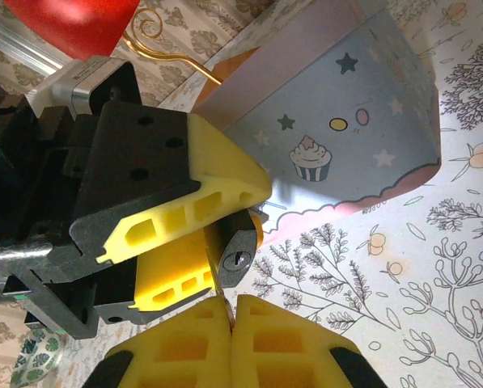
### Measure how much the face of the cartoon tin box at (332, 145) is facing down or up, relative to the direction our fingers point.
7 degrees down.

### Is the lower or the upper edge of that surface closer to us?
Upper.

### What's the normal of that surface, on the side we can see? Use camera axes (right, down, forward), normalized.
[-0.22, 0.52, -0.83]

